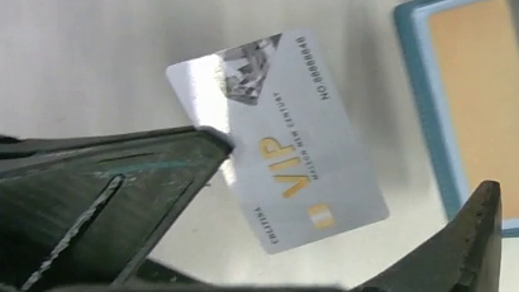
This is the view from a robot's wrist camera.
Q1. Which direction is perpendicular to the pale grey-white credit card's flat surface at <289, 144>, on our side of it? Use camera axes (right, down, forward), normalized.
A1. (-0.34, 0.38, -0.86)

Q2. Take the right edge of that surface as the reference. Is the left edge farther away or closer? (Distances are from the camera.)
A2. Farther away.

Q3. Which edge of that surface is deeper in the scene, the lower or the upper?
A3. The lower edge.

